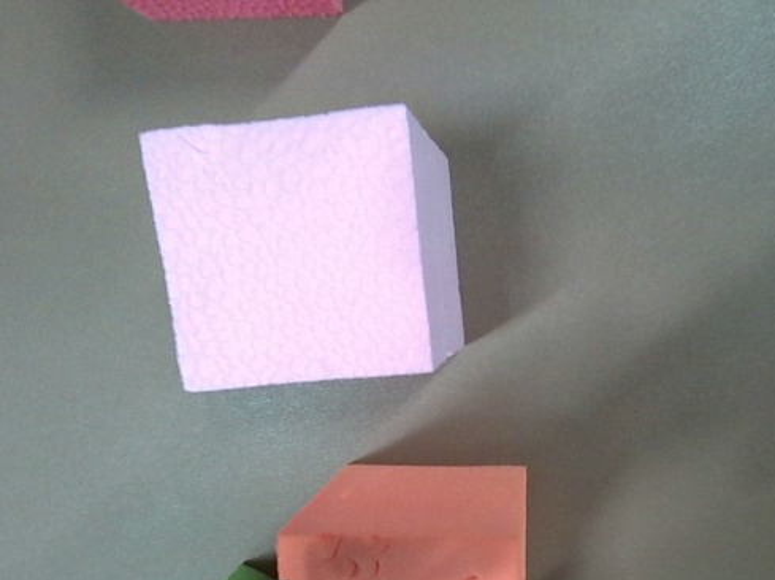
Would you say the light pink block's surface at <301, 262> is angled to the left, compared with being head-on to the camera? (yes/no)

yes

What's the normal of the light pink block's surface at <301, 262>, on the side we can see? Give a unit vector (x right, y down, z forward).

[-0.23, 0.02, -0.97]

